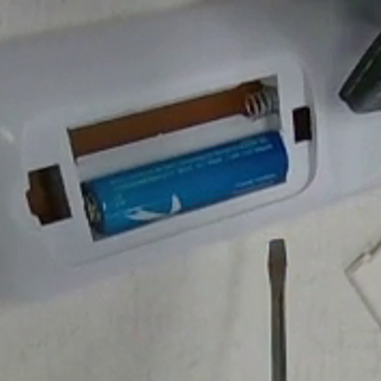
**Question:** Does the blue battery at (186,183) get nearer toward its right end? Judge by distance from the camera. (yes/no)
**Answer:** no

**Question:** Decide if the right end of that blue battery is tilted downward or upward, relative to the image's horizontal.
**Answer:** up

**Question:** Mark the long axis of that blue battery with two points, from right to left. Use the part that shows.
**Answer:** (287,154) and (85,213)

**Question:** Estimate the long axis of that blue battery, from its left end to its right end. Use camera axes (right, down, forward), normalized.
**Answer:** (0.88, -0.26, 0.41)

